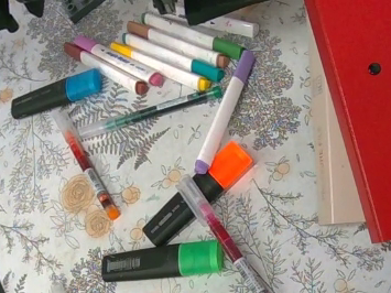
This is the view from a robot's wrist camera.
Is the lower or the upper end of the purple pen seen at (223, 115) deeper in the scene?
Upper.
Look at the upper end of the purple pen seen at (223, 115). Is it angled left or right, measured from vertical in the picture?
Right.
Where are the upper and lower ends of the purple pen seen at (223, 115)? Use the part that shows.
(250, 51) and (198, 174)
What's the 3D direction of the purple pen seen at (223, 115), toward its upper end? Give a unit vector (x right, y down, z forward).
[0.35, -0.80, 0.49]
